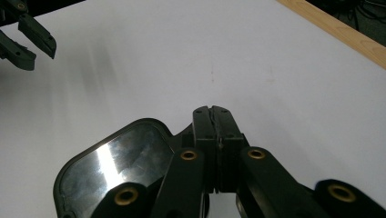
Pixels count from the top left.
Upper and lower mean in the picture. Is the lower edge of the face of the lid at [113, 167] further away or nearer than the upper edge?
nearer
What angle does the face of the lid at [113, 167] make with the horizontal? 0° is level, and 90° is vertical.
4°
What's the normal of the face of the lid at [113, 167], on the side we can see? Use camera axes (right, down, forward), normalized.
(-0.01, -0.52, -0.85)
